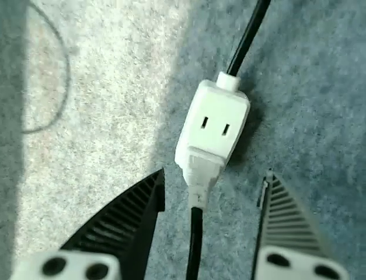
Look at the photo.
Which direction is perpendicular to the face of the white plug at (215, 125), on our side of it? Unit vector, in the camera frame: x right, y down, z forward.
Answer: [-0.15, 0.24, -0.96]
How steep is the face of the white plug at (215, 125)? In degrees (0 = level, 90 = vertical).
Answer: 2 degrees.
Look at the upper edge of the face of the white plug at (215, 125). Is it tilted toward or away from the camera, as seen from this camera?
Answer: Toward the camera.
